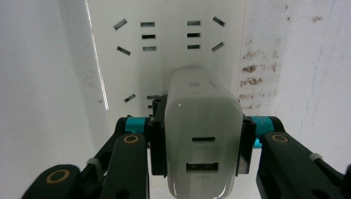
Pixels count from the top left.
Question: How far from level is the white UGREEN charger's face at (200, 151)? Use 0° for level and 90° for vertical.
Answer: 6 deg.

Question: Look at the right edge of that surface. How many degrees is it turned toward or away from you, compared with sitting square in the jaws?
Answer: 1 deg away.

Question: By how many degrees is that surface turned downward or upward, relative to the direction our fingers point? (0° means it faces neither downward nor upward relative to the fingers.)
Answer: 1 deg down.

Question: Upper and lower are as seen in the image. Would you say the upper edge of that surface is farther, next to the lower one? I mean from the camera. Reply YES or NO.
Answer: NO

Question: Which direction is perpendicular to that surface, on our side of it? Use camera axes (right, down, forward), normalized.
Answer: (0.02, 0.32, -0.95)

